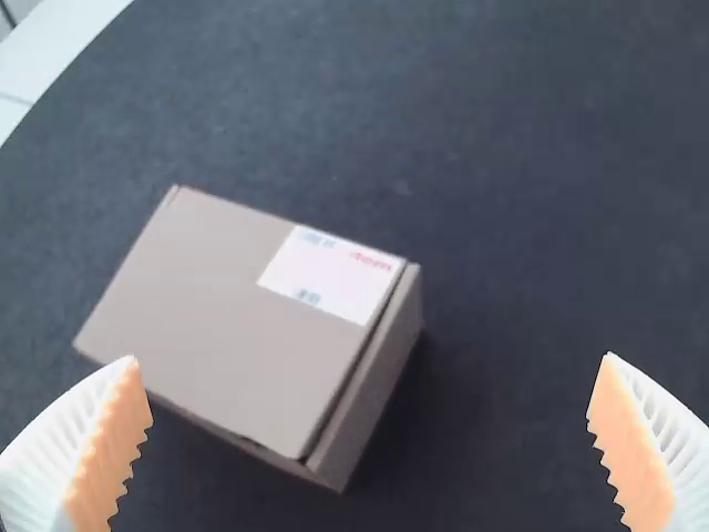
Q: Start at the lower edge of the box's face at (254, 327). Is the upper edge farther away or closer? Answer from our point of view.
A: farther away
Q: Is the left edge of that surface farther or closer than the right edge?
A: farther
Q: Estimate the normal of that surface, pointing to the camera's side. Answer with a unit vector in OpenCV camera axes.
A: (-0.13, -0.52, -0.84)
